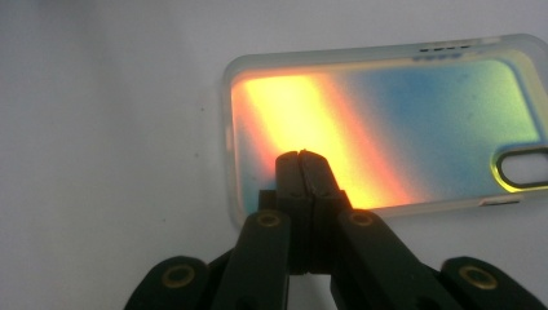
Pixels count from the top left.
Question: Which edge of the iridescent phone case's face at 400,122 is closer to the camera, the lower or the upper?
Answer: The lower edge.

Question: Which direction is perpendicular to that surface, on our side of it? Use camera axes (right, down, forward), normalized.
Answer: (0.02, -0.26, -0.97)

